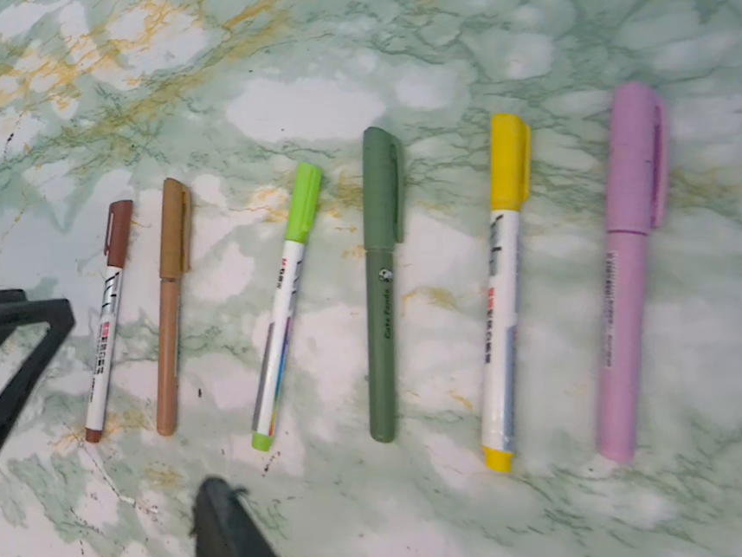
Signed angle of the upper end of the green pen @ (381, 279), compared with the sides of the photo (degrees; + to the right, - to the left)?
0

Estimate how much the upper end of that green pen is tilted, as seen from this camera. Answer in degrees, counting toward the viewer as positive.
-7

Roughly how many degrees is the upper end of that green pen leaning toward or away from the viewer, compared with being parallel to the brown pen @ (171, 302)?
0 degrees

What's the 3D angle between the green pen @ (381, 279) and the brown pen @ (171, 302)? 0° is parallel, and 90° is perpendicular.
1 degree

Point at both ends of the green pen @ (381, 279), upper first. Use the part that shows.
(381, 126) and (381, 442)

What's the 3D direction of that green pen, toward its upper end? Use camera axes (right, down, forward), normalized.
[0.04, -0.99, 0.11]

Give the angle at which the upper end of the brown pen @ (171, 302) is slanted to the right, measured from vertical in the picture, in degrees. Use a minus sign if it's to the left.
3

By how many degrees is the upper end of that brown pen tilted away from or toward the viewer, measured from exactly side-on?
3 degrees away from the viewer

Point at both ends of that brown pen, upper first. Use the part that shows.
(177, 179) and (164, 435)

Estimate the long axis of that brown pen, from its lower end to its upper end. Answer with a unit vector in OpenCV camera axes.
[0.02, -0.99, 0.11]

